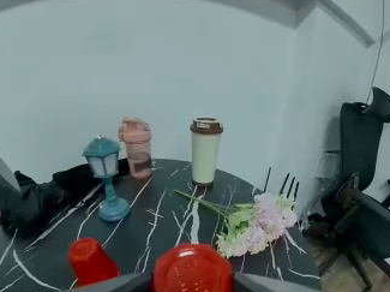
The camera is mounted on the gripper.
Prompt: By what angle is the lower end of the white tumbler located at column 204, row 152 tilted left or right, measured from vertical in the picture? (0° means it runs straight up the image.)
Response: Left by 3 deg.

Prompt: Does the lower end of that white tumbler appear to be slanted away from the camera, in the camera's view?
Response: Yes.

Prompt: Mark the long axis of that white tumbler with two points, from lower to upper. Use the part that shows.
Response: column 202, row 186 and column 206, row 117

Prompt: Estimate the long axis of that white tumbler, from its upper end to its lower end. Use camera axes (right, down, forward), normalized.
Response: [-0.02, 0.92, 0.40]

